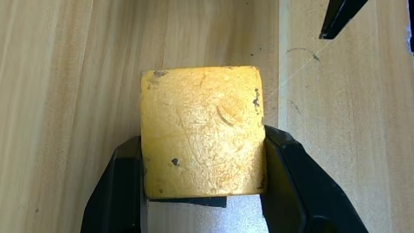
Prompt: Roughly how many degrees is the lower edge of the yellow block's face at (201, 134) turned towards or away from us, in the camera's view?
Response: Towards us by 7°

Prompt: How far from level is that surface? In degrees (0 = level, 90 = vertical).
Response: 6°

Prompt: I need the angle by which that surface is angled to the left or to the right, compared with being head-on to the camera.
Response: To the right by 6°

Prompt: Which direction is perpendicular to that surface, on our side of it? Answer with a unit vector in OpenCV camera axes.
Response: x=0.13, y=-0.17, z=-0.98

